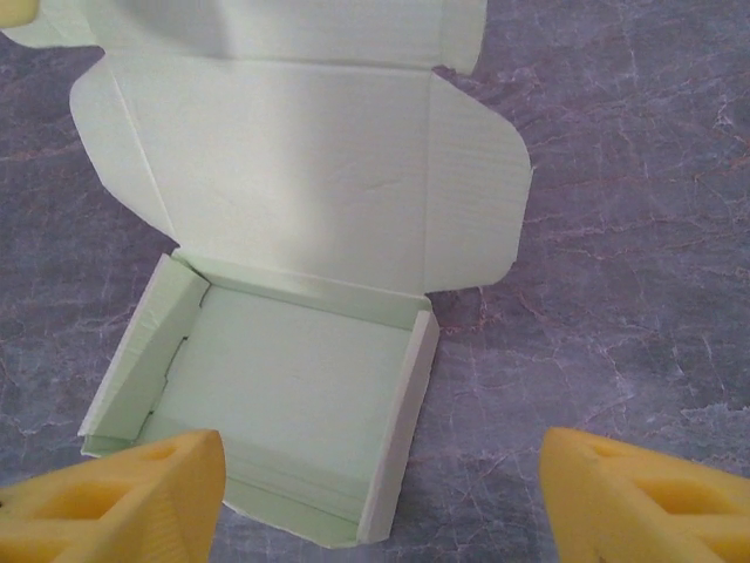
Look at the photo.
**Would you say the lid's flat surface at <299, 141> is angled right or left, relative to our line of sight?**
Left

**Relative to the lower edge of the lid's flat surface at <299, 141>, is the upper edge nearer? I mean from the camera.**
Yes

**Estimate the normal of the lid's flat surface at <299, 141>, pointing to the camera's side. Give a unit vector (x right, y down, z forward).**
[-0.34, 0.64, -0.69]

